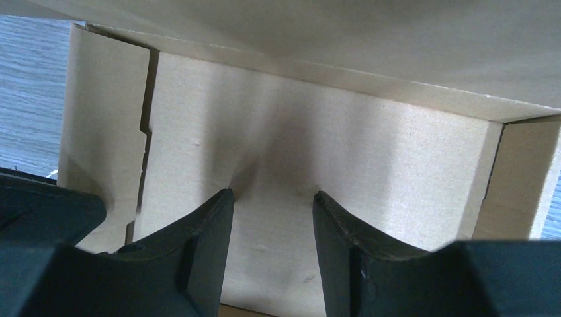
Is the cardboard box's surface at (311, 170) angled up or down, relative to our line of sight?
Down.
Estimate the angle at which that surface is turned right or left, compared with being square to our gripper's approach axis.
3 deg left.
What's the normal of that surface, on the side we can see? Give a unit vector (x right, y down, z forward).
[-0.03, 0.14, -0.99]
